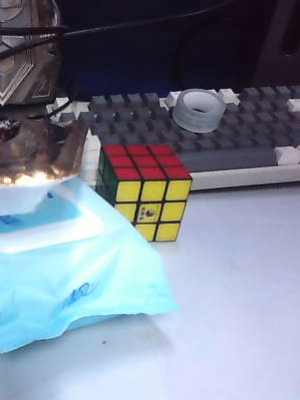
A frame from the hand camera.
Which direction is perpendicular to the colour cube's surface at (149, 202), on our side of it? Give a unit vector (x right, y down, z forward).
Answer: x=0.23, y=0.54, z=-0.81
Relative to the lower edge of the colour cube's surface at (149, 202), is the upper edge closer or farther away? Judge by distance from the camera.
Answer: Closer
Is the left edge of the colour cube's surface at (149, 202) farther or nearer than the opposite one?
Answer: Nearer
